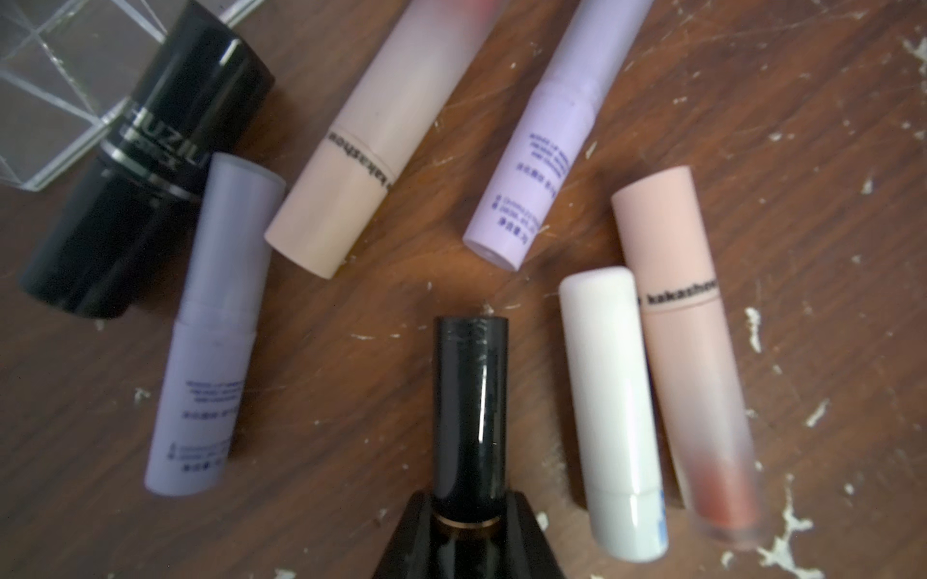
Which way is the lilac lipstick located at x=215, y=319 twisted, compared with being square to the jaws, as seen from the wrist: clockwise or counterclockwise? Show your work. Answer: Ends: upper x=251, y=162; lower x=176, y=496
Axis, lower to upper (right, down, forward): [0.27, -0.96, 0.01]
Fingers: [0.00, -0.39, 0.92]
Result: CW
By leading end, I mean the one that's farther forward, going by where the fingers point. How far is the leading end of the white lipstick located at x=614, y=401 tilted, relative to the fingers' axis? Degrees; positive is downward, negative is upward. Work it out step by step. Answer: Ends: upper x=599, y=269; lower x=631, y=562
Axis, lower to upper (right, down, forward): [-0.13, -0.99, 0.03]
Fingers: [0.00, -0.39, 0.92]
Result: -65
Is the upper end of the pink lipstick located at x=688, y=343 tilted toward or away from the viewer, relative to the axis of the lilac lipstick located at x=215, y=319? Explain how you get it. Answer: Ends: upper x=653, y=174; lower x=728, y=542
Axis, lower to upper (right, down, forward): [-0.27, -0.96, -0.02]
Other ends: upper x=251, y=162; lower x=176, y=496
Other axis, lower to upper: [0.27, -0.96, 0.01]
Result: toward
